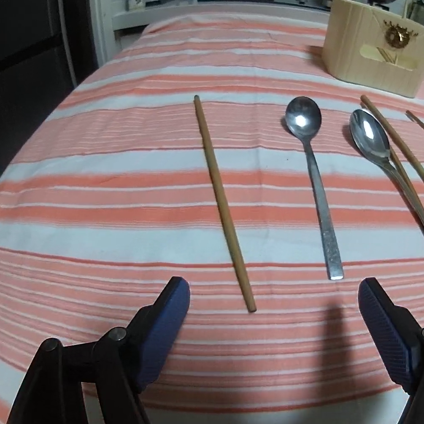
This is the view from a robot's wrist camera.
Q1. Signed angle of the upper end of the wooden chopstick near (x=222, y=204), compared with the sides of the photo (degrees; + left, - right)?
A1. 15

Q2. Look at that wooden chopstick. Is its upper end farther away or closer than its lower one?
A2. Farther away.

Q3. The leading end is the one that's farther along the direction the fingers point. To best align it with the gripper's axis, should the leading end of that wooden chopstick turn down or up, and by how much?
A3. Turn it 38° down.

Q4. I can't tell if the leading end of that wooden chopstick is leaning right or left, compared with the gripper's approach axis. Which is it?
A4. Left.

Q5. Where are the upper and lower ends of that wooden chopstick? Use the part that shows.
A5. (x=196, y=95) and (x=253, y=311)

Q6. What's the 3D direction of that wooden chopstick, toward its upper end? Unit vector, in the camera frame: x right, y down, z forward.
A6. x=-0.18, y=-0.77, z=0.62

